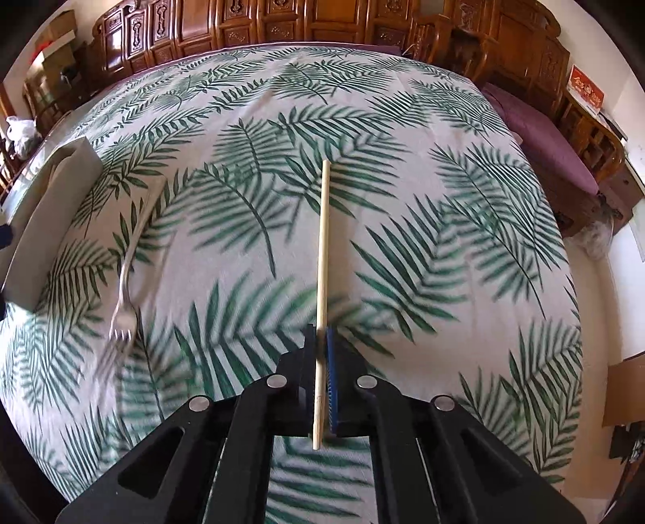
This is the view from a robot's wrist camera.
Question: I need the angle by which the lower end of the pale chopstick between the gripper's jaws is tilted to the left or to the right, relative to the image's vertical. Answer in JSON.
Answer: {"direction": "left", "degrees": 1}

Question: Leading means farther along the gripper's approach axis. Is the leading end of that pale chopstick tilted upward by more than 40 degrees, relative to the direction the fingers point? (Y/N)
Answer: Y

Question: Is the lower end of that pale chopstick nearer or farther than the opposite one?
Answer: Nearer

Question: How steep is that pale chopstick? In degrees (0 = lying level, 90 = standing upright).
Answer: 2 degrees

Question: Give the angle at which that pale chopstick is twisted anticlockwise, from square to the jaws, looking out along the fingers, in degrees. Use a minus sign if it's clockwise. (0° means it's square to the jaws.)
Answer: -1

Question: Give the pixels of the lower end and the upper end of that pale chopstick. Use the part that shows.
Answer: (319,449) and (324,159)

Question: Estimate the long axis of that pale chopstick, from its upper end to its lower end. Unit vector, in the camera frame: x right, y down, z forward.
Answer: (-0.02, 0.88, -0.48)

